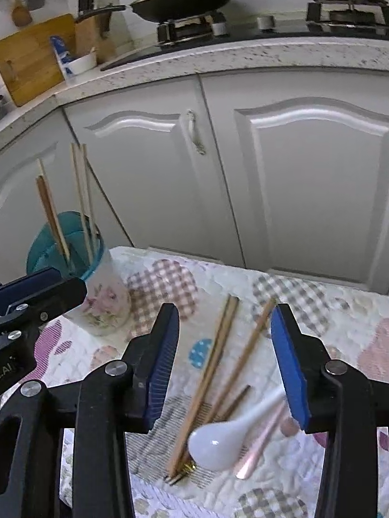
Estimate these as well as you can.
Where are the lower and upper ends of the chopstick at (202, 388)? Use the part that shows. (168, 477) and (234, 296)
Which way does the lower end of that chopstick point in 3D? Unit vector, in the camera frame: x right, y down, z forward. [-0.36, 0.75, -0.55]
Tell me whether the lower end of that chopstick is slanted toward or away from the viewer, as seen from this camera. Toward the viewer
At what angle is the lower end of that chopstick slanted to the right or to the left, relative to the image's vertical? To the left by 20 degrees
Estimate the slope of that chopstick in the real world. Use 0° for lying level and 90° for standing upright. 0 degrees
